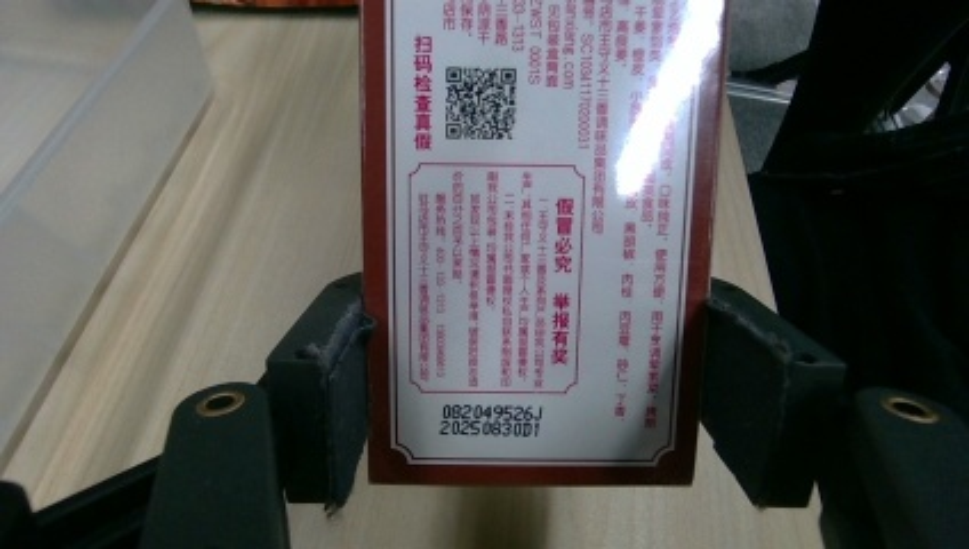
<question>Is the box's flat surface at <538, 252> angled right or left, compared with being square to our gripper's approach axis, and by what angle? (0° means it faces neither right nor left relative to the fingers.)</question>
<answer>0°</answer>
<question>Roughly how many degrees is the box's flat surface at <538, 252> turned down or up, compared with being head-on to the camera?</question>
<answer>Down by 4°</answer>
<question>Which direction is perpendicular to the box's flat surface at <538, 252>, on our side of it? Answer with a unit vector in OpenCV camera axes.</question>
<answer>(0.00, 0.12, -0.99)</answer>
